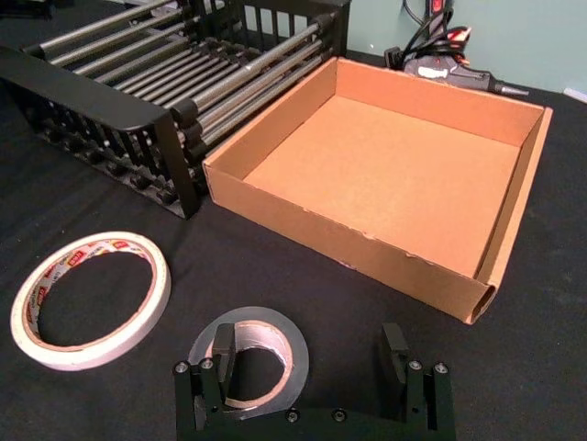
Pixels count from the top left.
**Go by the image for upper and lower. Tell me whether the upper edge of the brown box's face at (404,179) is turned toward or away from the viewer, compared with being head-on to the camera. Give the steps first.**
Normal (right, down, forward): [-0.03, -0.68, -0.73]
Result: away

